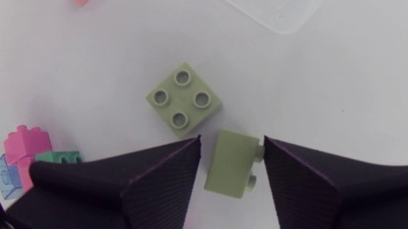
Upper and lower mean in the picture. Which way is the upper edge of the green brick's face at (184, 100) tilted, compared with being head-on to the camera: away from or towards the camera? away
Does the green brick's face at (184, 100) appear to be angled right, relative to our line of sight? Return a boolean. false
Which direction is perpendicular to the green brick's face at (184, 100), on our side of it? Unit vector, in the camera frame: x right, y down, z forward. [-0.17, -0.08, -0.98]
